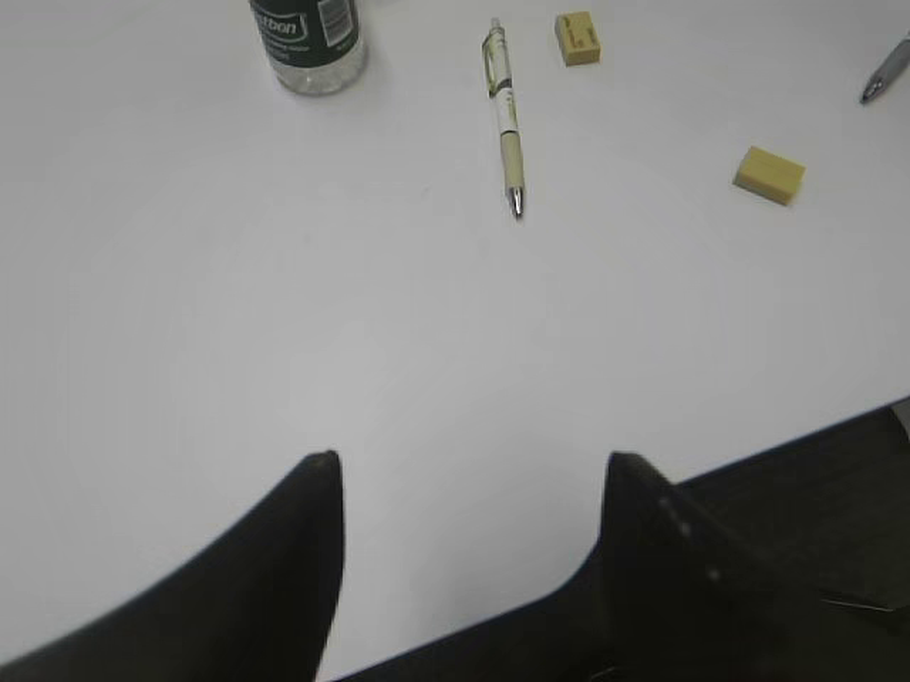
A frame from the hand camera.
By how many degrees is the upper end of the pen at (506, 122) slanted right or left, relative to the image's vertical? 9 degrees left
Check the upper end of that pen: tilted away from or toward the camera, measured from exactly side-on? away
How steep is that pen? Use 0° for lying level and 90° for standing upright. 1 degree
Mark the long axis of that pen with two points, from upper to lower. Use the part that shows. (490, 19) and (521, 217)
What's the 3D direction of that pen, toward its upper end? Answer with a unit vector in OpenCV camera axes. (-0.09, -0.91, 0.41)
